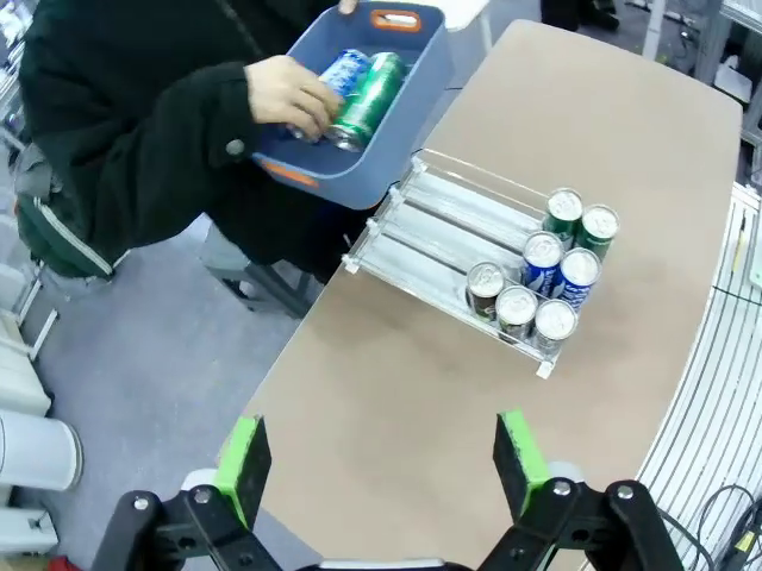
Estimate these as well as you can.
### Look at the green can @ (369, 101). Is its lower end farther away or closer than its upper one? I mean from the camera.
Closer.

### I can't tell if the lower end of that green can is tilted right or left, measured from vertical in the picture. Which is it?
Left.

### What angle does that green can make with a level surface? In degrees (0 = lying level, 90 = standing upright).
3°.

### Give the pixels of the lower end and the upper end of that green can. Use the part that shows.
(342, 149) and (397, 55)

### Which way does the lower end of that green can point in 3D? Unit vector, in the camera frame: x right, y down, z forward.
[-0.42, 0.89, -0.16]

